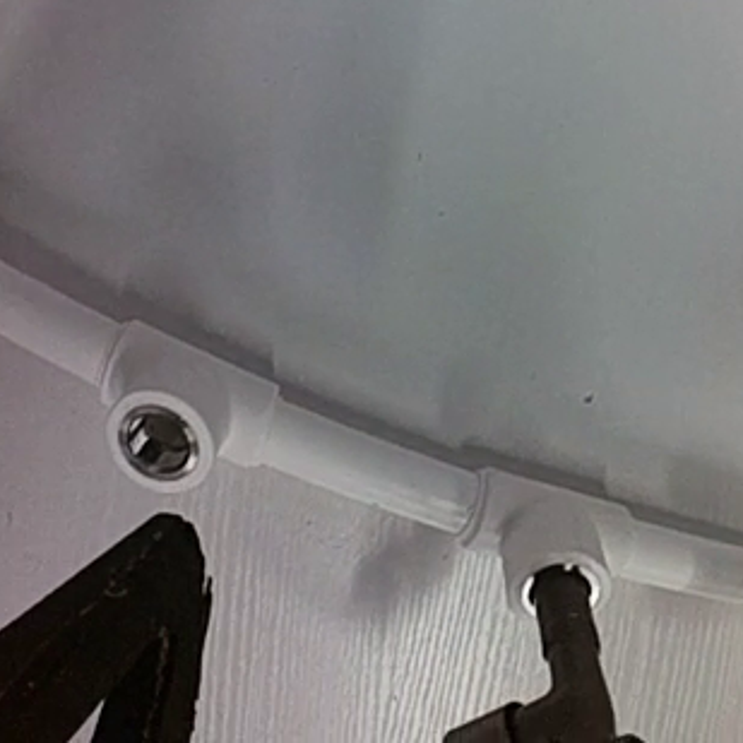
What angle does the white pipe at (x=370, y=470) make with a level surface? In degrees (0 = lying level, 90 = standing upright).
5°.
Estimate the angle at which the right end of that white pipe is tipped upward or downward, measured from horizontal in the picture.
Down by 21°.
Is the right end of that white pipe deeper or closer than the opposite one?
Deeper.
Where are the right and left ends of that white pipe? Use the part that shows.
(x=474, y=507) and (x=268, y=428)
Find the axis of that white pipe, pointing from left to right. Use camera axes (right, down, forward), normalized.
x=0.91, y=0.38, z=0.17
